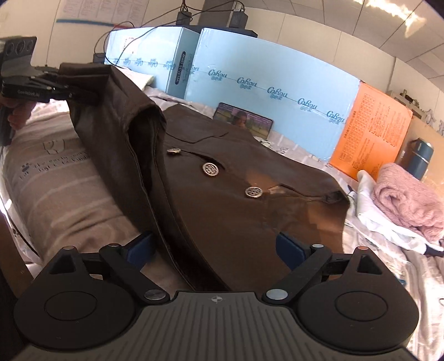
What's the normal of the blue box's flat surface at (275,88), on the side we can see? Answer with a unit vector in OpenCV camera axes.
[-0.27, 0.37, -0.89]

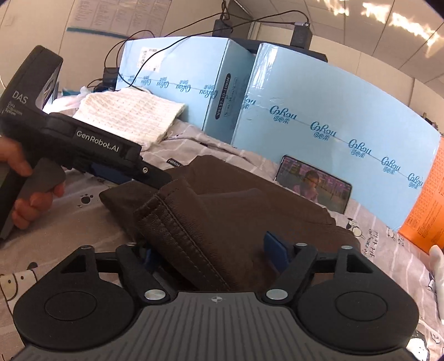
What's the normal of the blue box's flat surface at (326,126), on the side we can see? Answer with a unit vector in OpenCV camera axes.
[-0.33, 0.28, -0.90]

